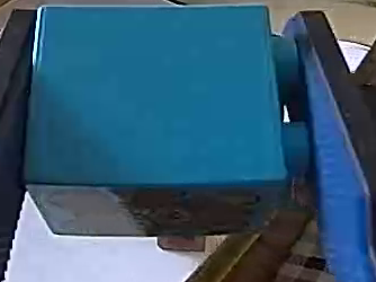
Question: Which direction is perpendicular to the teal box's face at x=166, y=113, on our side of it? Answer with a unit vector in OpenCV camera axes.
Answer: [0.01, -0.39, -0.92]

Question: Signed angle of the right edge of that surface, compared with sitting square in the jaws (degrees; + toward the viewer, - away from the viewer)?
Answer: 2

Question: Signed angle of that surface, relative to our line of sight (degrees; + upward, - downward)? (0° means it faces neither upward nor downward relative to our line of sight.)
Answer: 25

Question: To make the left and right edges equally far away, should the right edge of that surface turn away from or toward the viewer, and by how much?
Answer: turn it away from the viewer by 1°

